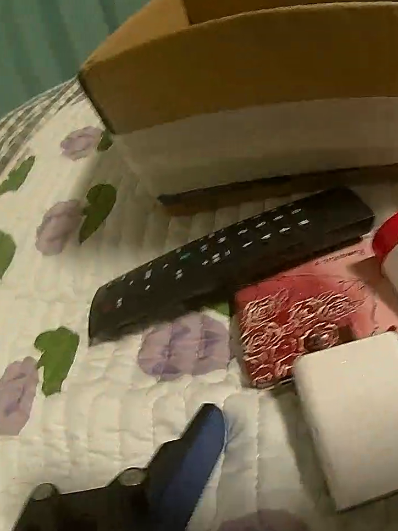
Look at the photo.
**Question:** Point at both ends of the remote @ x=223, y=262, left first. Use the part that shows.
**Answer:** x=83, y=328 and x=371, y=209

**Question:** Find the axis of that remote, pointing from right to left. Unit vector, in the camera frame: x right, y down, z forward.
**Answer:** (-0.91, 0.37, 0.18)

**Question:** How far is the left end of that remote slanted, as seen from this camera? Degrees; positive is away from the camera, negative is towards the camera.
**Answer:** 8

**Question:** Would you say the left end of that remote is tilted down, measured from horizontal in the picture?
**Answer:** Yes

